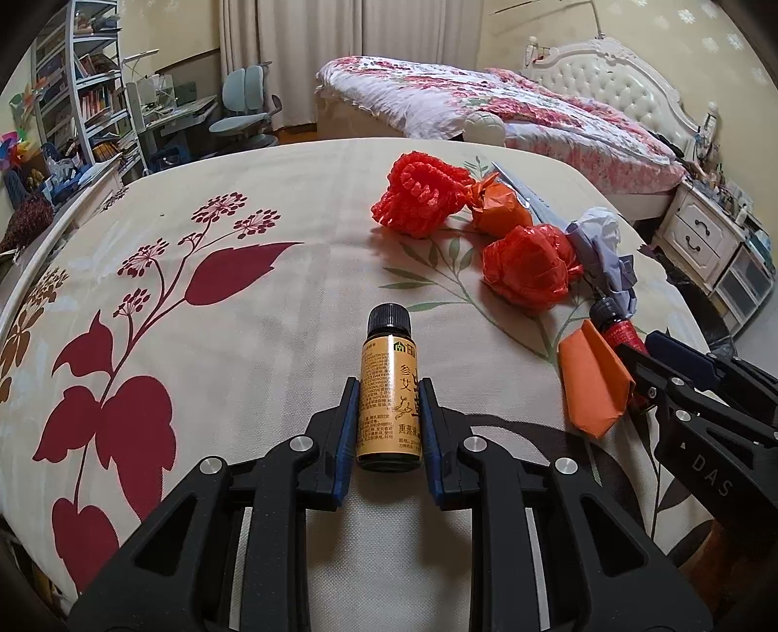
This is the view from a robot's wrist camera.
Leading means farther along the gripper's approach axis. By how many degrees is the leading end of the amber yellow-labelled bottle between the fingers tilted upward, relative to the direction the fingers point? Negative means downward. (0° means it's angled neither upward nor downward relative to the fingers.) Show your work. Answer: Ends: upper (388, 303); lower (387, 471)
Axis, lower to upper (right, down, forward): x=0.01, y=-0.78, z=0.63
Fingers: x=-0.01, y=-0.27, z=0.96
Result: 35
